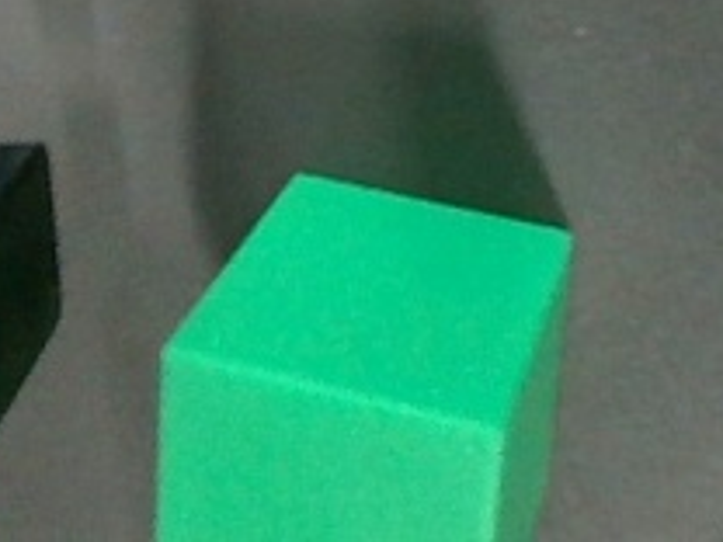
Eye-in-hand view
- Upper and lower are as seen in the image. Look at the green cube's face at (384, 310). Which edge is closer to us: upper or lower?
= Lower.
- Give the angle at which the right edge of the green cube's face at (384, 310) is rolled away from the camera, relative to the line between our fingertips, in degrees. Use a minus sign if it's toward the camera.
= 7
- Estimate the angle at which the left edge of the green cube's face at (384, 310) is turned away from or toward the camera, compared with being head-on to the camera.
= 5° toward.
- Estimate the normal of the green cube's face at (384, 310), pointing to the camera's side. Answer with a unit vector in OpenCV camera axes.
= [0.05, -0.79, -0.61]
